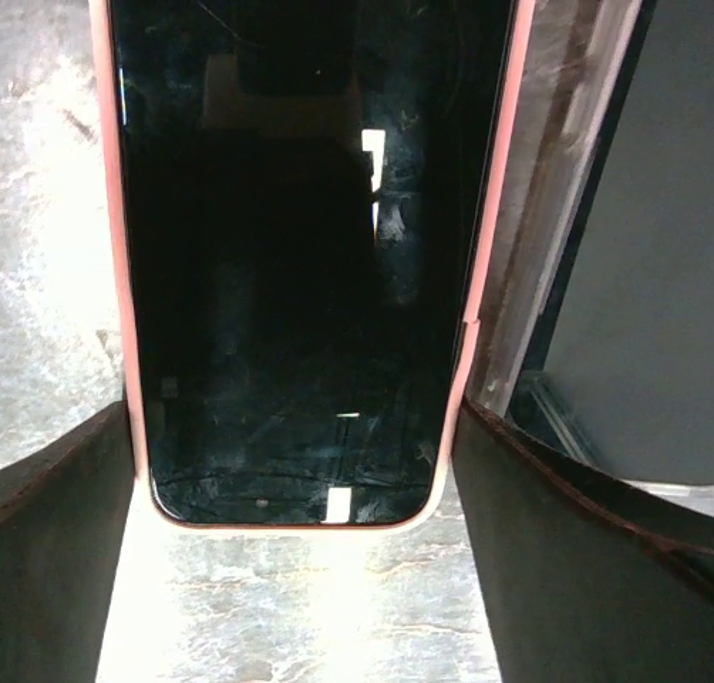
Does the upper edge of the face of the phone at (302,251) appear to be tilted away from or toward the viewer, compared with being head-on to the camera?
toward the viewer
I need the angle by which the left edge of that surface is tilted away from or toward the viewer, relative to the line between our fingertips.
2 deg toward the viewer
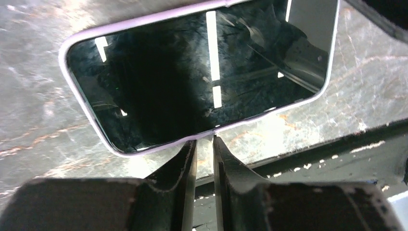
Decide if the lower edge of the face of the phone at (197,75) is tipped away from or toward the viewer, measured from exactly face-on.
away from the viewer
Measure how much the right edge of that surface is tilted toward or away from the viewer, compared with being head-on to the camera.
14 deg away from the viewer
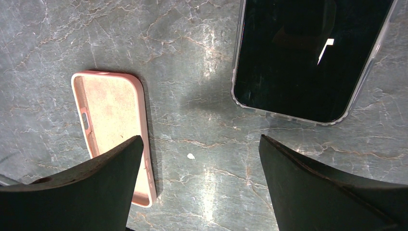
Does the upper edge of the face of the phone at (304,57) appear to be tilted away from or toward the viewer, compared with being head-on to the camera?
toward the viewer
